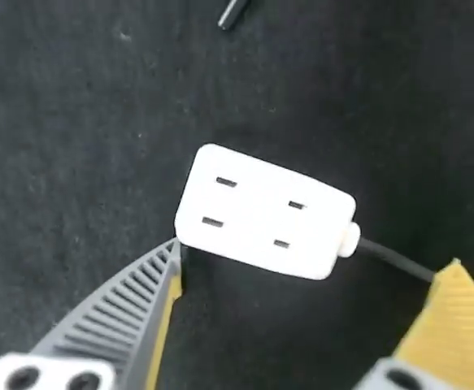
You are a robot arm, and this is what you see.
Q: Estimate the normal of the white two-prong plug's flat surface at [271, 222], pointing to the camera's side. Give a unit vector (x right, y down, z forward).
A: x=0.13, y=0.16, z=-0.98
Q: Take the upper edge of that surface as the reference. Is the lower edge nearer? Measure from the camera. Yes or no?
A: no
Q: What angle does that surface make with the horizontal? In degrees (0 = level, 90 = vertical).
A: 1 deg
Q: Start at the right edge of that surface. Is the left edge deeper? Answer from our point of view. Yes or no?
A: no
